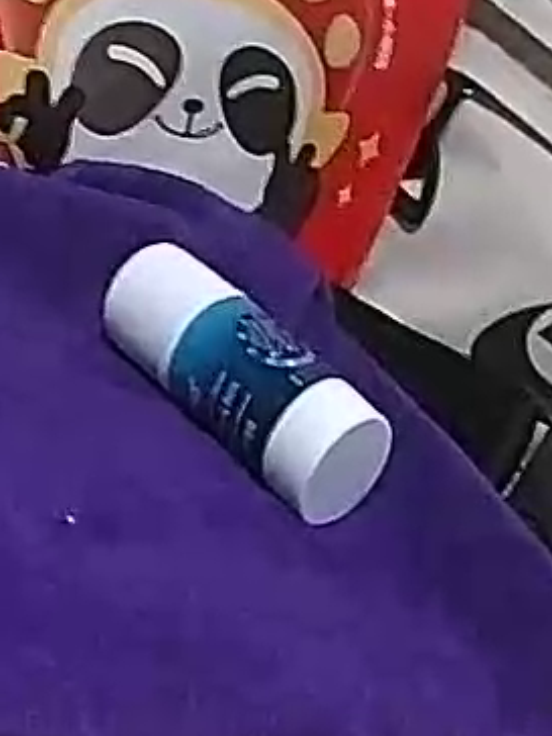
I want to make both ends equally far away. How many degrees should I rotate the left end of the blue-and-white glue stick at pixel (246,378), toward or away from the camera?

Turn it 26° toward the camera

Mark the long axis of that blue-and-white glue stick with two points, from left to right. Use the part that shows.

(120,267) and (364,497)

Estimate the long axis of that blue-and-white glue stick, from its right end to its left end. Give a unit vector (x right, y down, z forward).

(-0.68, -0.59, 0.43)

